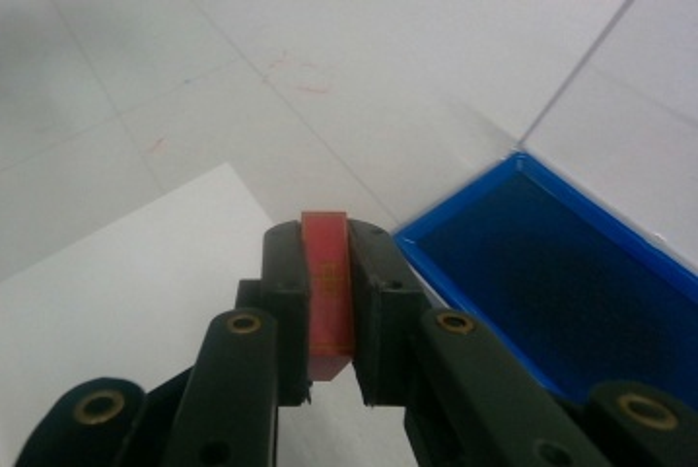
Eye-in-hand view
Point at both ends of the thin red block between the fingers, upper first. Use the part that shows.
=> (324, 212) and (335, 380)
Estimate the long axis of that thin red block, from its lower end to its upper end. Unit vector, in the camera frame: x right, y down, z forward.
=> (-0.08, -0.87, 0.49)
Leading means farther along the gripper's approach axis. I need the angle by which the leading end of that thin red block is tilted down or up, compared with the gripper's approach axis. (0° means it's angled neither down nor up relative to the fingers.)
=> 42° up
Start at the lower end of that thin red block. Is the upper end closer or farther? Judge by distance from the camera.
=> farther
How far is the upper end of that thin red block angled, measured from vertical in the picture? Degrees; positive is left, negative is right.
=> 4
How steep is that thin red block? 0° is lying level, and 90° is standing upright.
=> 1°
